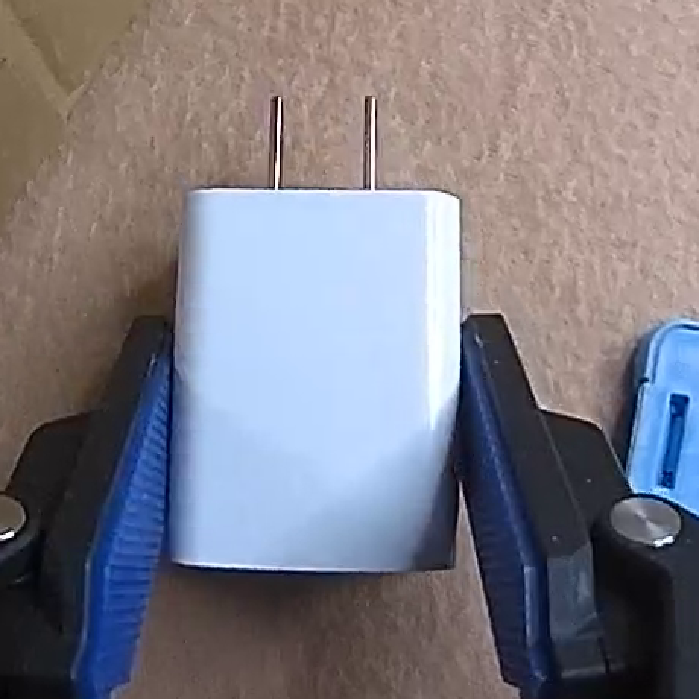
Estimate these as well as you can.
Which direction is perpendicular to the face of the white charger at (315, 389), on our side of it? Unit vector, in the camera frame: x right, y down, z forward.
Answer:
[-0.01, -0.07, -1.00]
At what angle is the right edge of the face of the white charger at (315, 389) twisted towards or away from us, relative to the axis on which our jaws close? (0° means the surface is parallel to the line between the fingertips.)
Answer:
3° towards
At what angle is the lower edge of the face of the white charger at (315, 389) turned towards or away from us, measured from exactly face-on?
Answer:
1° towards
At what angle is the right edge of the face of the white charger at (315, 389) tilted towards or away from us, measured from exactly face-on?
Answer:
3° towards
